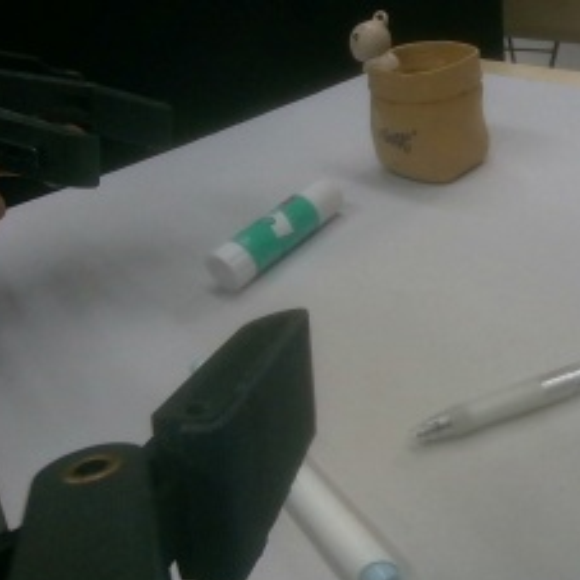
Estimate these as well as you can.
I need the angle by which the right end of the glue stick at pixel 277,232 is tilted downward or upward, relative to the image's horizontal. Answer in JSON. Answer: {"direction": "up", "degrees": 36}
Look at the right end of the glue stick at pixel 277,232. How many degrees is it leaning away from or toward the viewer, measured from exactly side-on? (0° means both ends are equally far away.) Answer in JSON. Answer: {"direction": "away", "degrees": 32}
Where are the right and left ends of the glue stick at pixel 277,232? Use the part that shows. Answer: 337,188 and 215,278
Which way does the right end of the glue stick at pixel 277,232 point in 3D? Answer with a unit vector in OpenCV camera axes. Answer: x=0.66, y=-0.58, z=0.48
